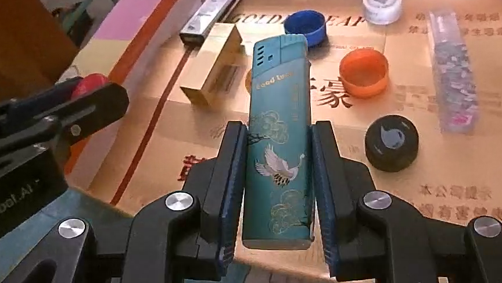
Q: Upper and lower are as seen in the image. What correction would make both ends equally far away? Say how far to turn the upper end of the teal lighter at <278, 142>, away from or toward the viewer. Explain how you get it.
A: Ends: upper <279, 34>; lower <277, 249>
Axis, lower to upper (right, down, forward): [0.05, -0.92, 0.39]
Result: turn it toward the viewer by 25°
